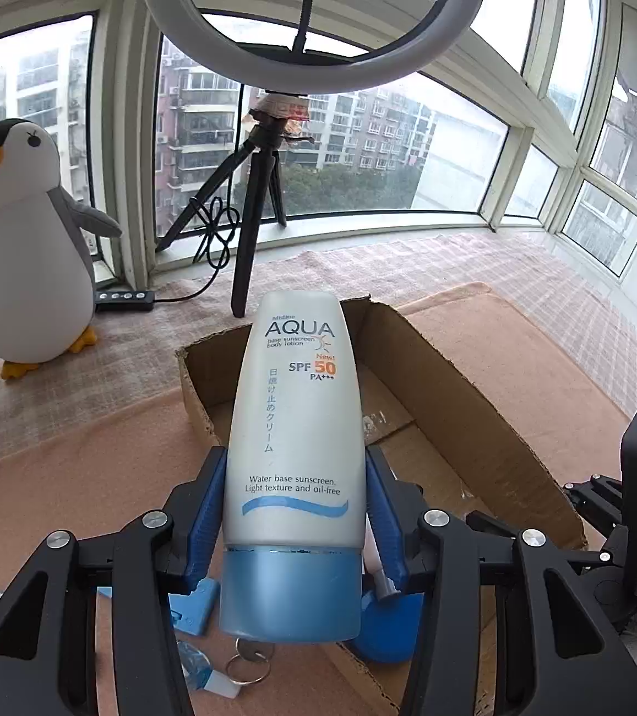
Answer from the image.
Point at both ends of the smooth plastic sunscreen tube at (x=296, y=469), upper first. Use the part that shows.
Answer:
(x=303, y=290) and (x=287, y=644)
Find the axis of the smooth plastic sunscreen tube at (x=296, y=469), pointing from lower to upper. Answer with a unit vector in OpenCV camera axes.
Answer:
x=0.01, y=-0.85, z=0.52
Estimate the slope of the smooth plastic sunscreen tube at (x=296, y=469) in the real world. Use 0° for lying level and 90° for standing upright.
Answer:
14 degrees
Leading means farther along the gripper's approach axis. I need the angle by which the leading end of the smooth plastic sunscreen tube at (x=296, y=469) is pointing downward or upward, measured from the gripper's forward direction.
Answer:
upward by 45 degrees
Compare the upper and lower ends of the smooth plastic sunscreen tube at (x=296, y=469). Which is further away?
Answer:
the upper end
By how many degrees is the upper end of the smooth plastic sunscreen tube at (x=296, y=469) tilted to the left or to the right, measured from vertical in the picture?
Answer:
to the right by 3 degrees
